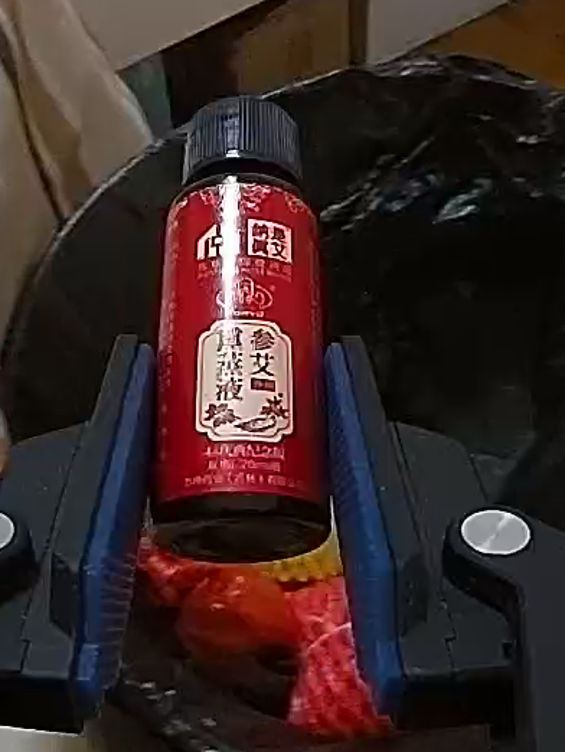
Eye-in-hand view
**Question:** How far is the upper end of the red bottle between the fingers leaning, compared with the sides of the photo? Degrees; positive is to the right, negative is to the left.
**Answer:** 0

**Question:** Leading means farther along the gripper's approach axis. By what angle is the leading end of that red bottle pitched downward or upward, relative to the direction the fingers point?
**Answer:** up by 34 degrees

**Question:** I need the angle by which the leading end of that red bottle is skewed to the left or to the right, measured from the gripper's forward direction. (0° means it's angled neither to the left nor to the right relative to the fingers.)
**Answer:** 0 degrees

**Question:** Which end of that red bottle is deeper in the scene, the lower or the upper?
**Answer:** upper

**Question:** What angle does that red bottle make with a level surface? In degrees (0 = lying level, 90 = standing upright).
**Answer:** 5 degrees

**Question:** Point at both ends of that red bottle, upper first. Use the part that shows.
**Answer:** [240, 97] and [240, 561]

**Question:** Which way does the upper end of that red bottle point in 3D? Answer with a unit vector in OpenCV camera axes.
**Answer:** [-0.03, -0.89, 0.45]

